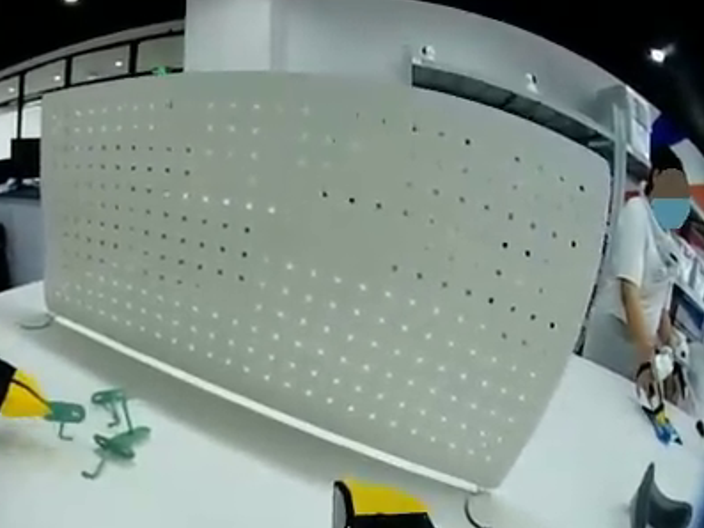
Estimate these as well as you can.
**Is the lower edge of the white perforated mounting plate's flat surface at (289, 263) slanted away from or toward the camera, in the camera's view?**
Away.

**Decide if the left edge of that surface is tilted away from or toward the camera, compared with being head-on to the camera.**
Away.

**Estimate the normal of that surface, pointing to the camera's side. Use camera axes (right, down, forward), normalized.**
[-0.14, 0.18, -0.97]

